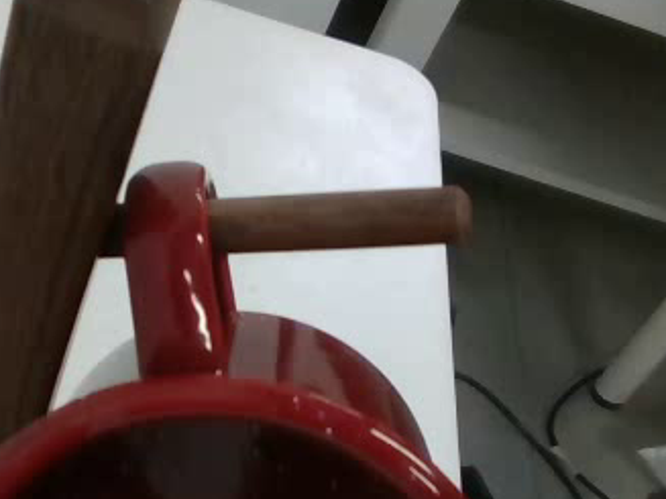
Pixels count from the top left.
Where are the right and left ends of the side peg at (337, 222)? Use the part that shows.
(469, 213) and (210, 230)

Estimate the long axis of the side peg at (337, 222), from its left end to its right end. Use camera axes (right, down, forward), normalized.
x=0.98, y=-0.04, z=-0.17

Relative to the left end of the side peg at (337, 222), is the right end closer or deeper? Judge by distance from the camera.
Closer.

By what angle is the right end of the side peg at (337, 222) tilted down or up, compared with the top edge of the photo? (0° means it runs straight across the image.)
Up by 4 degrees.

